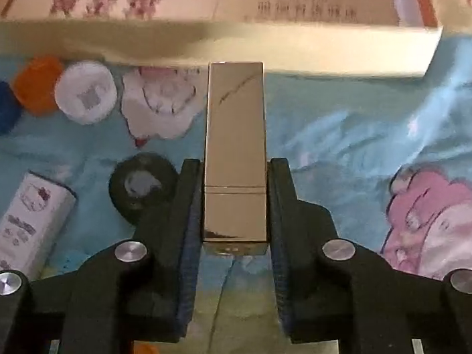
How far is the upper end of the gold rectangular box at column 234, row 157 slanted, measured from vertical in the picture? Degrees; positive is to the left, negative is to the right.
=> 0
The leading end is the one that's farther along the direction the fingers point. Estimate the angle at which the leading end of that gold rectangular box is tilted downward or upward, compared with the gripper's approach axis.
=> 37 deg up
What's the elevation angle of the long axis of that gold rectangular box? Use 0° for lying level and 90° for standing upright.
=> 3 deg
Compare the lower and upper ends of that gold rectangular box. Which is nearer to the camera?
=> lower
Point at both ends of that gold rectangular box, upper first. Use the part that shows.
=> column 235, row 62 and column 234, row 252
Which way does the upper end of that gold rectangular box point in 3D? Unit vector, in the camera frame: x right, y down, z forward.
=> (0.00, -0.92, 0.39)
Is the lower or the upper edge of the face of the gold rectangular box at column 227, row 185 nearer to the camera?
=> lower
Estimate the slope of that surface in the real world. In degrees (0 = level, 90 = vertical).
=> 3 deg
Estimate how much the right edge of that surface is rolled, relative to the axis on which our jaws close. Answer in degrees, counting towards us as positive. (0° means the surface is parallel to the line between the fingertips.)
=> 2
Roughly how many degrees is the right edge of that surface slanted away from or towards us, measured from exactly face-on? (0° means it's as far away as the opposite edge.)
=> 3 deg towards
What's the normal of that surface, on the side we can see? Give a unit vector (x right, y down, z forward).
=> (-0.04, -0.39, -0.92)
